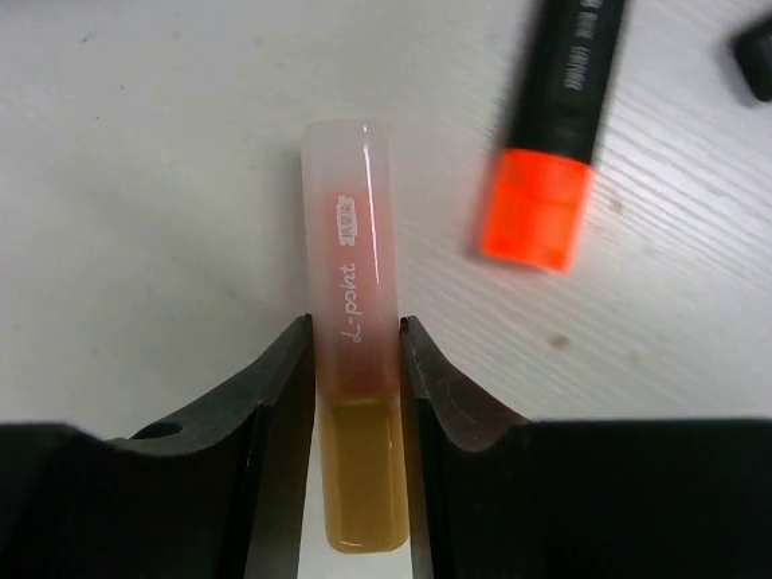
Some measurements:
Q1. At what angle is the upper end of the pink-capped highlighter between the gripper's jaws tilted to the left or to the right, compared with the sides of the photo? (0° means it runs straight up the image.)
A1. Left by 4°

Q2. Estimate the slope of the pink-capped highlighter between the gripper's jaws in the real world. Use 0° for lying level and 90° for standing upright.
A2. 7°

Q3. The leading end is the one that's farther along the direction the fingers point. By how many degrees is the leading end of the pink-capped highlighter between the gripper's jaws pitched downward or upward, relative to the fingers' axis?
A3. Up by 37°

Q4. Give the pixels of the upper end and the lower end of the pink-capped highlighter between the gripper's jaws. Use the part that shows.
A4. 339,122 and 366,552

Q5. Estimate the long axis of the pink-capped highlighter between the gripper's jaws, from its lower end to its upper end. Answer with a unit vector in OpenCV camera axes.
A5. [-0.06, -1.00, -0.01]

